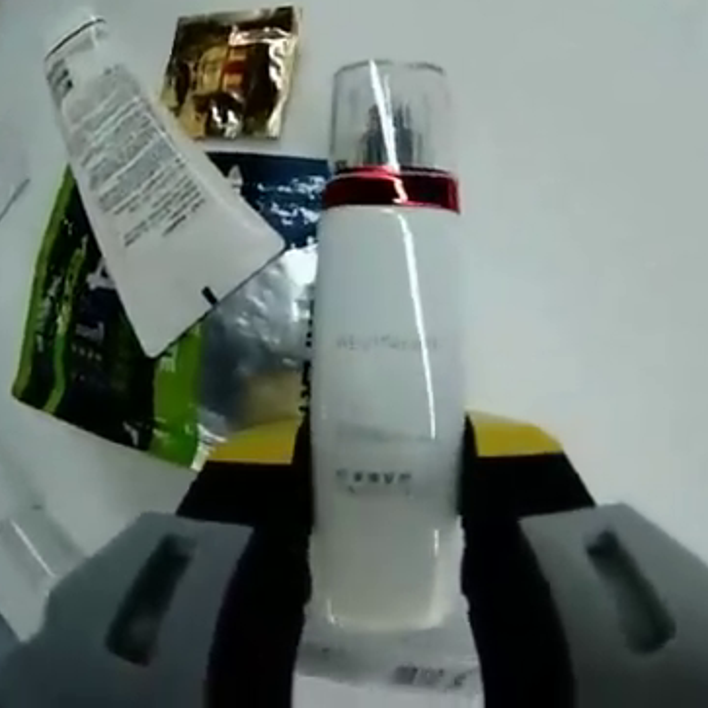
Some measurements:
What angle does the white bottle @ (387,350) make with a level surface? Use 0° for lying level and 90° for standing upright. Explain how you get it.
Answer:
Ends: lower (387,631); upper (386,63)
Axis, upper to lower (right, down, forward): x=-0.01, y=1.00, z=0.02
Up: x=-0.07, y=0.00, z=-1.00
Result: 1 degree.
